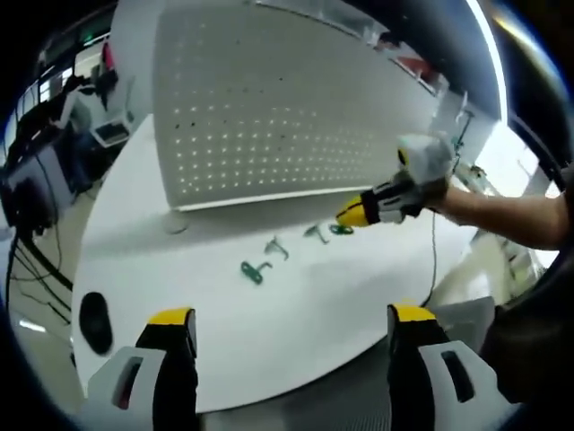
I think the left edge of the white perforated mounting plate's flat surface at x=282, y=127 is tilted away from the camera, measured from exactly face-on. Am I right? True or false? False.
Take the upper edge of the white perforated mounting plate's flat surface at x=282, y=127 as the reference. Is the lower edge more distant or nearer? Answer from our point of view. More distant.
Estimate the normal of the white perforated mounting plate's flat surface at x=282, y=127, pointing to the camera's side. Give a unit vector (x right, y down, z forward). (0.39, 0.71, -0.59)
